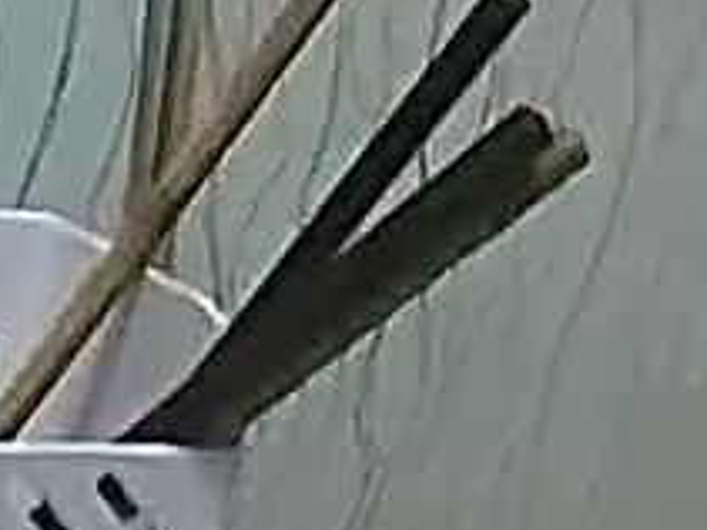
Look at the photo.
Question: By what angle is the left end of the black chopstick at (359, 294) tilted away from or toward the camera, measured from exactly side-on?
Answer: 18 degrees away

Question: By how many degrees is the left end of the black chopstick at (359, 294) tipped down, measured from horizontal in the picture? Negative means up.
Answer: 39

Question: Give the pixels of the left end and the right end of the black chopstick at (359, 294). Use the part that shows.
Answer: (146, 464) and (569, 125)

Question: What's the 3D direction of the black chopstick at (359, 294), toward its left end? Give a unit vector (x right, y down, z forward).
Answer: [-0.74, 0.60, 0.30]

